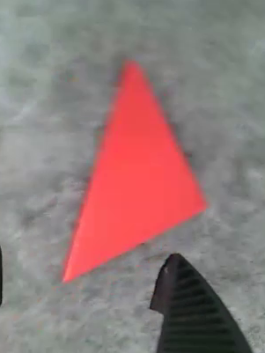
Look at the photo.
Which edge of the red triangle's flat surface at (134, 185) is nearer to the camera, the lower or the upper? The upper edge.
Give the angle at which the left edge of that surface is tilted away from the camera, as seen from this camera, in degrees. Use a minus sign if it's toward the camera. -12
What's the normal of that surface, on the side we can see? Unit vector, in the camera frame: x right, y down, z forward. x=0.19, y=0.23, z=-0.95
